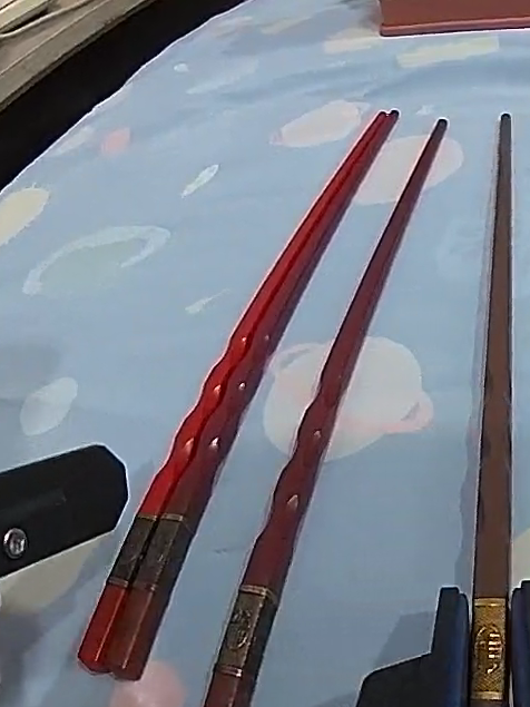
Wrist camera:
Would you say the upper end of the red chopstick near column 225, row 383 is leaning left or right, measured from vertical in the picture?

Right

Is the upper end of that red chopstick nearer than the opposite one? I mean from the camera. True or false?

False

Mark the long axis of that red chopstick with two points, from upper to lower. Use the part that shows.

column 396, row 113 and column 89, row 671

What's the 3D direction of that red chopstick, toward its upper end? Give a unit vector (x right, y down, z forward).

(0.39, -0.71, 0.59)

